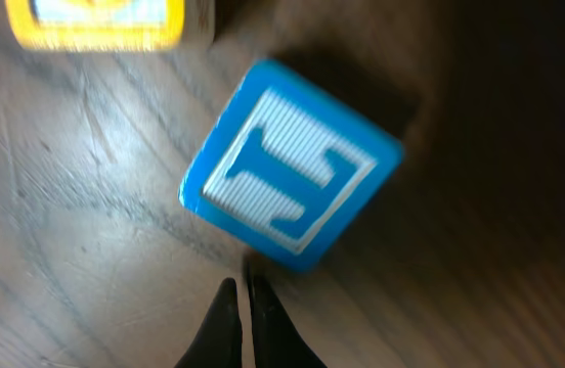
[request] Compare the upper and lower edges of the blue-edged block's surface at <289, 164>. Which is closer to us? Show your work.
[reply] Normal (right, down, forward): [0.04, 0.35, -0.93]
Result: Upper.
